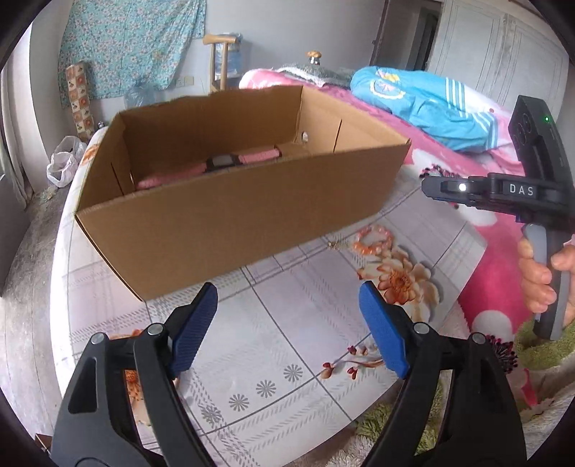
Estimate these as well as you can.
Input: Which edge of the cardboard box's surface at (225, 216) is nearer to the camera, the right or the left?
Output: the left edge
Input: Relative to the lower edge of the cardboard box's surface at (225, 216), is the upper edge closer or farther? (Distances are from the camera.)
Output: closer
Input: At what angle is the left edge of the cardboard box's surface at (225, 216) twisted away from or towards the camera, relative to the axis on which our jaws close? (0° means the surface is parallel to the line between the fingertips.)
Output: towards the camera by 29°
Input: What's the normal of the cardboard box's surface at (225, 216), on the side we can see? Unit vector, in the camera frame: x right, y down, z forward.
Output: [0.48, 0.72, -0.50]
